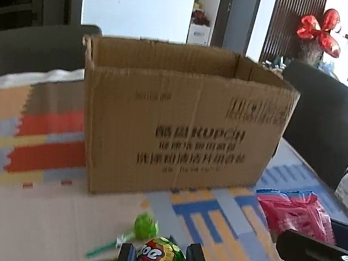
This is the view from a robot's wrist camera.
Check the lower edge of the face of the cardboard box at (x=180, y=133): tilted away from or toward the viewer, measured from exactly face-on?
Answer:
Away from the viewer.
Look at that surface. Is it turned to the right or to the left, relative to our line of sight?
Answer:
To the right.
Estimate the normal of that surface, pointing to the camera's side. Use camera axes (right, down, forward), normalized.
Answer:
(0.25, 0.55, -0.80)
